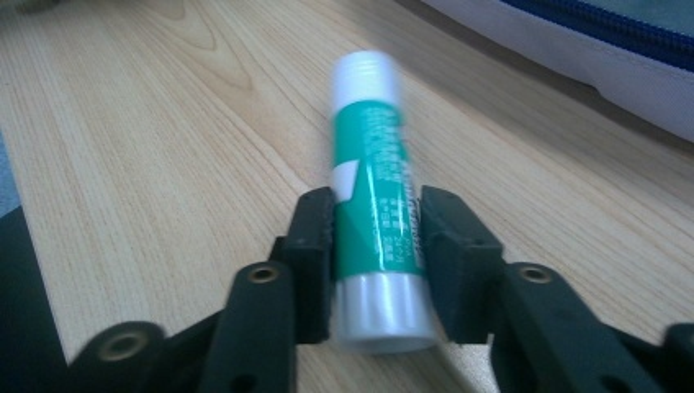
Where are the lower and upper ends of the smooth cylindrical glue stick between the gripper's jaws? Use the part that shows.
(388,353) and (362,51)
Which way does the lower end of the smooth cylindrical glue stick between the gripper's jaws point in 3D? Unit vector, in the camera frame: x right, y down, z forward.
x=0.03, y=0.86, z=-0.50
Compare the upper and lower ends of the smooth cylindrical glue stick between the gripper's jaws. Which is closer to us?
The lower end.
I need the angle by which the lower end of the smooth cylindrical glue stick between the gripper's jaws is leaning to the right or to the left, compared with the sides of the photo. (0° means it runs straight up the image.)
5 degrees to the right.
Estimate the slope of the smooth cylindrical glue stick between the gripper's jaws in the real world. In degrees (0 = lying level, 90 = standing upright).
2 degrees.
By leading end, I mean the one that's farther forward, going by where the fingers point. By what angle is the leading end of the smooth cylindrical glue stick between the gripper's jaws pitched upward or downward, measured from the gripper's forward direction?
42 degrees upward.
